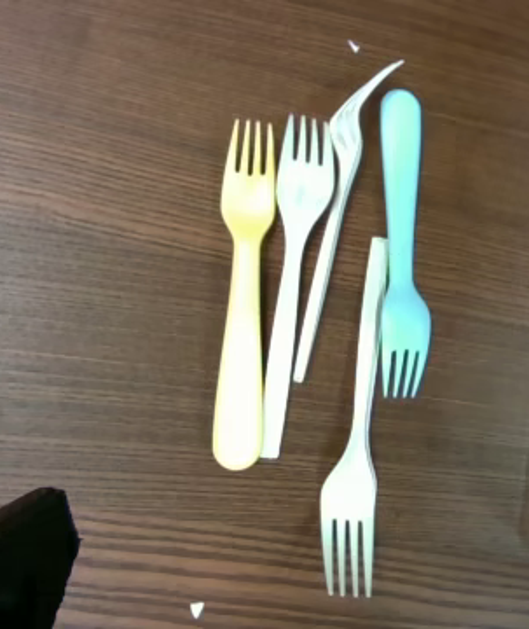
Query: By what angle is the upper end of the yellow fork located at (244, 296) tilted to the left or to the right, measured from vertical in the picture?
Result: Right by 3 deg
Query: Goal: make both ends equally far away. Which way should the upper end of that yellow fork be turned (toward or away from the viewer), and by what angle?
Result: Turn it toward the viewer by 10 deg
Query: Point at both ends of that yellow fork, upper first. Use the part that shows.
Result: (253, 121) and (236, 469)
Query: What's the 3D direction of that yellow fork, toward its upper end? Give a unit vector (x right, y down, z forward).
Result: (0.04, -0.99, 0.13)
